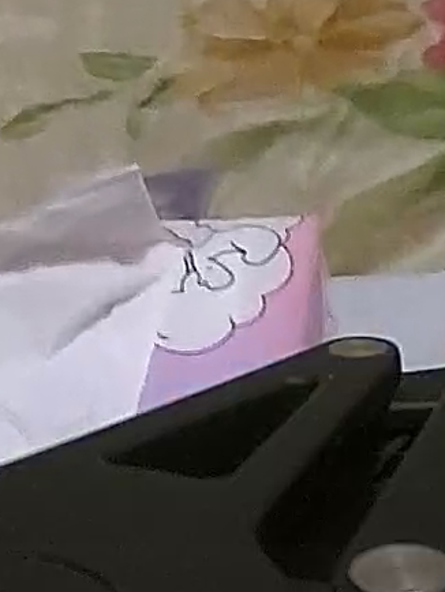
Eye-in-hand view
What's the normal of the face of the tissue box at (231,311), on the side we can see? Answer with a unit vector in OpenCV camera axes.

x=-0.04, y=-0.75, z=-0.66

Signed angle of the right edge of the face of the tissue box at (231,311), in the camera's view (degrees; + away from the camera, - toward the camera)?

-3

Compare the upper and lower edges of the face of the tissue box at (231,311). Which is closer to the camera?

Lower

